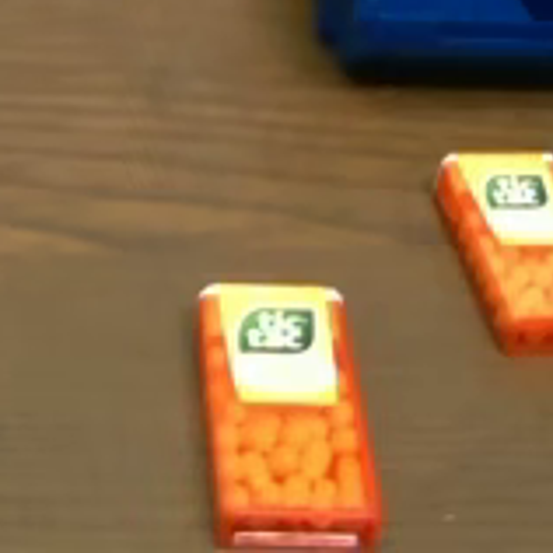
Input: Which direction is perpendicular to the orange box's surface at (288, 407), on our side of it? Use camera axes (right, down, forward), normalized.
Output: (0.12, -0.65, -0.75)
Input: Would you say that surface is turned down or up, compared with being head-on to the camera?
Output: Up
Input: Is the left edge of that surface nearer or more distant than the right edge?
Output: Nearer
